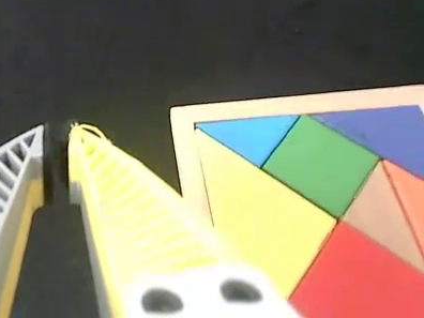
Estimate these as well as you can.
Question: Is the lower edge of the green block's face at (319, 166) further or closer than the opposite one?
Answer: closer

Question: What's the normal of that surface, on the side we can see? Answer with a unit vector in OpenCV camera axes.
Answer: [0.06, -0.41, -0.91]

